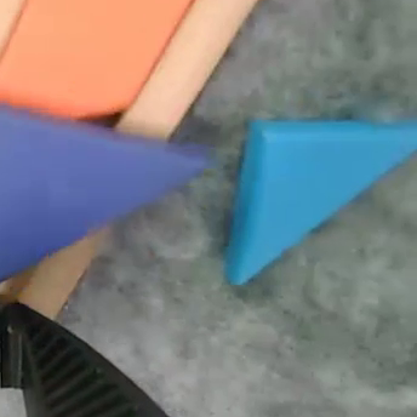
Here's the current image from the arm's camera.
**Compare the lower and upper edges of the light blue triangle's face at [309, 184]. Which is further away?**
lower

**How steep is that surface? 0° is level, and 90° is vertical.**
1°

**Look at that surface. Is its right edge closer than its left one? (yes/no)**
no

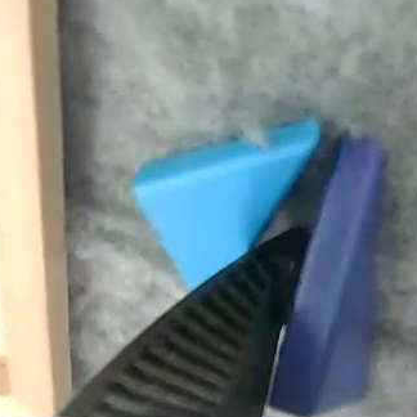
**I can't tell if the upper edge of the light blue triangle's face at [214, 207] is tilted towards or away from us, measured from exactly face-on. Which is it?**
towards

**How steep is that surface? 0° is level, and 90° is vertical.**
2°

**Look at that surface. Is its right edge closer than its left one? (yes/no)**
yes

